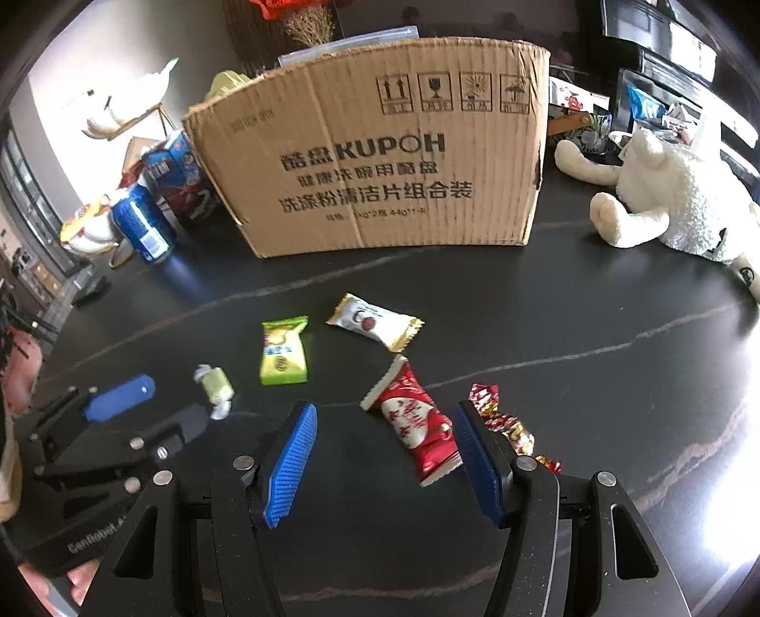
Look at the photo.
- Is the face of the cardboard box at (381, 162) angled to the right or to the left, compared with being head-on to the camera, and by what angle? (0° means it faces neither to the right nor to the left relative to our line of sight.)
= Left by 8°
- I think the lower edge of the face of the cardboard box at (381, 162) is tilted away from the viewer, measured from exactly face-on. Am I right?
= Yes
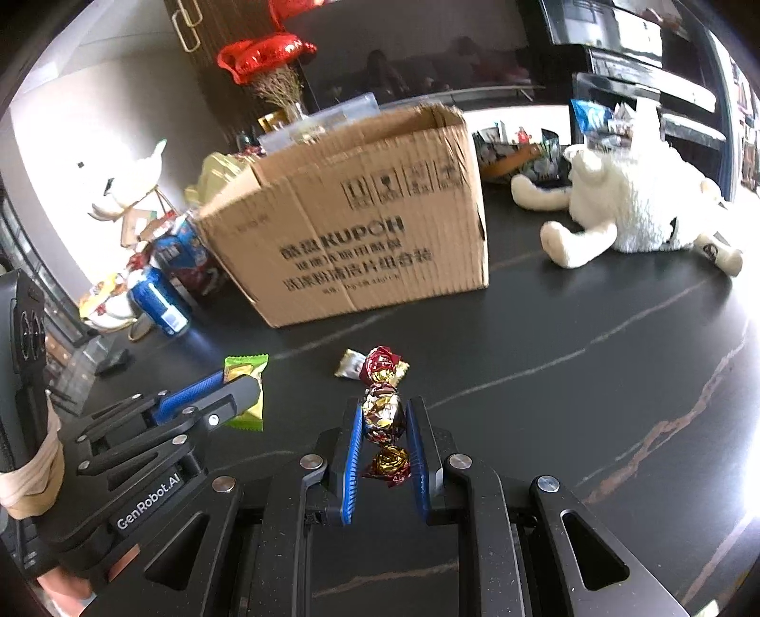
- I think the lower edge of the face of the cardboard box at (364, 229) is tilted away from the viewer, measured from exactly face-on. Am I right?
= Yes
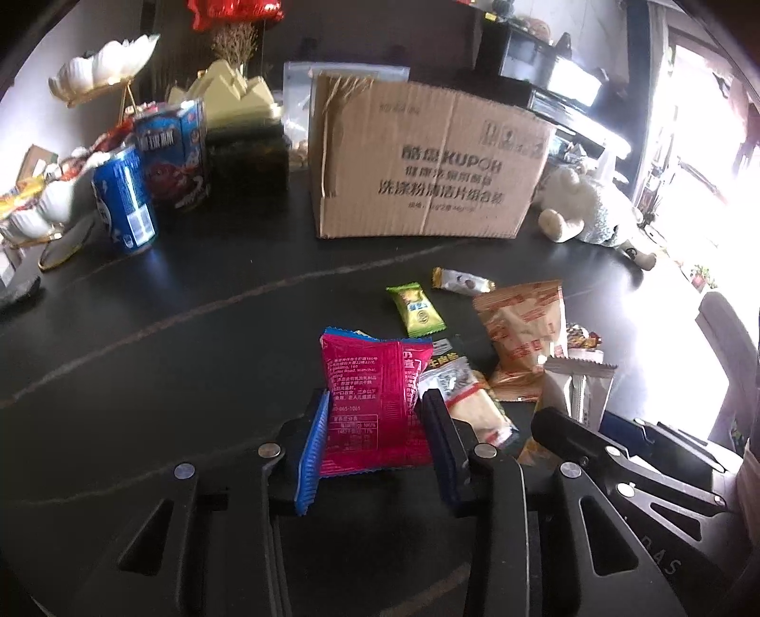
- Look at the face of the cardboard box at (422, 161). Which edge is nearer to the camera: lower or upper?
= Upper
